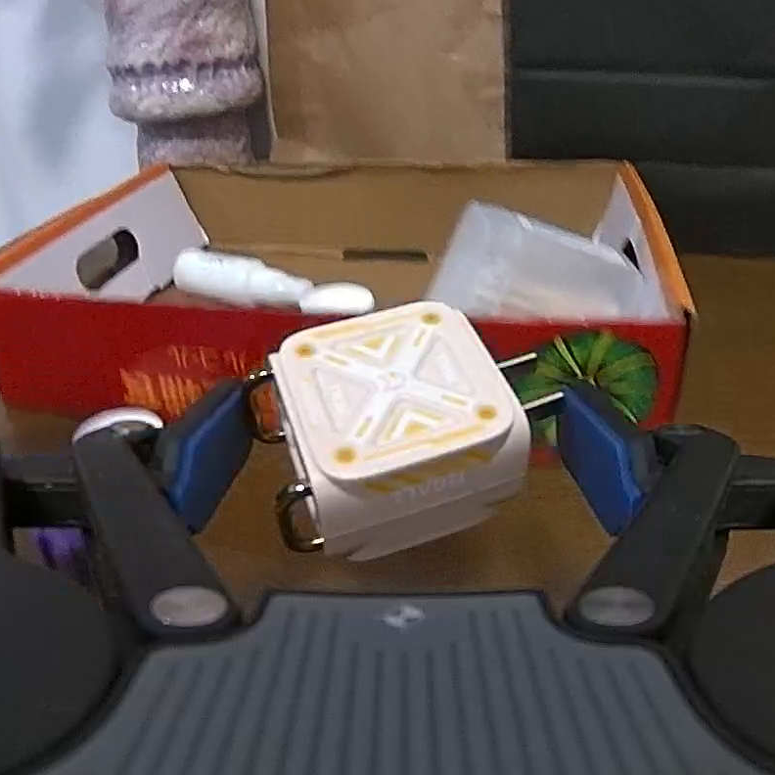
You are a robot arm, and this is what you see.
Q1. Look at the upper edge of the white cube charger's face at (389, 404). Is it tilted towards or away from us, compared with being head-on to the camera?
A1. Away

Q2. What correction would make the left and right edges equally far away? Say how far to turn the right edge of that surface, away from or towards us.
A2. 0°

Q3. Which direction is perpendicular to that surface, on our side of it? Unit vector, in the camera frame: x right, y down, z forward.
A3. x=-0.01, y=-0.67, z=-0.74

